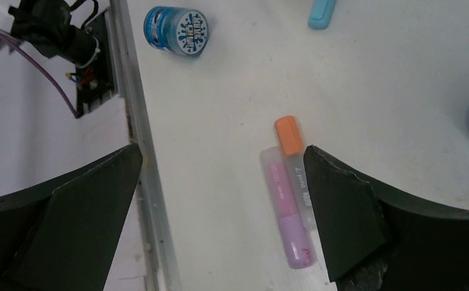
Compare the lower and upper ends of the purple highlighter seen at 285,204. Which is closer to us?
the lower end
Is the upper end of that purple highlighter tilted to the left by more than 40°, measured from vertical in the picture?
no
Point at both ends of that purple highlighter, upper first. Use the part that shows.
268,148 and 303,267
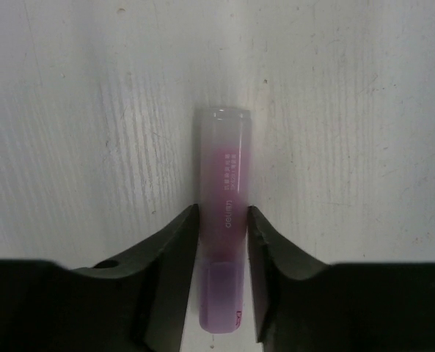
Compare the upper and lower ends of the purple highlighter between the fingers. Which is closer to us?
the upper end
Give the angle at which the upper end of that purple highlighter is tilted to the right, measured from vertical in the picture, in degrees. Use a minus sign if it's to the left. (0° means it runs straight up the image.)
2
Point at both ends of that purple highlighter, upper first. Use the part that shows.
228,108 and 219,333
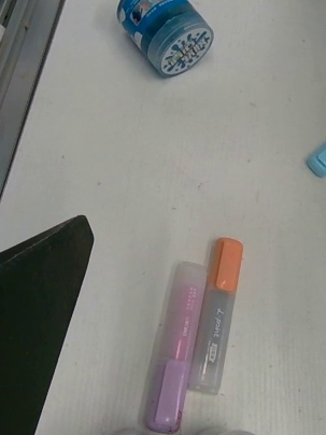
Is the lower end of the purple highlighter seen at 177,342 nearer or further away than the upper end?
nearer
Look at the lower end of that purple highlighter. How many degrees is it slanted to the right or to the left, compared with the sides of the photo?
10° to the left
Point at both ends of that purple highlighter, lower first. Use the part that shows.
161,432 and 192,263
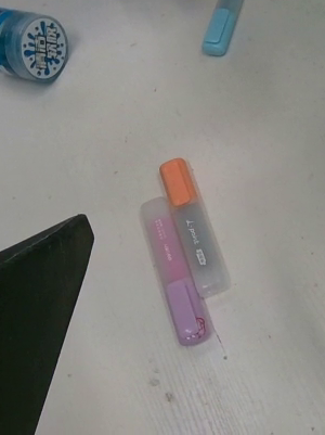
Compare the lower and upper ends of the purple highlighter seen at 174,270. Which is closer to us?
the lower end
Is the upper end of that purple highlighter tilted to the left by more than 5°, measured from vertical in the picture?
yes
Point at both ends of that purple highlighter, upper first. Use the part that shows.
152,200 and 197,343
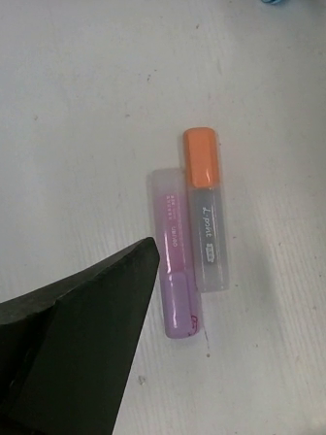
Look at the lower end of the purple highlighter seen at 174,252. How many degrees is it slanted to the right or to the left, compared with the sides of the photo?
6° to the right
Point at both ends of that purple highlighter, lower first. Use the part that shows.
183,337 and 165,169
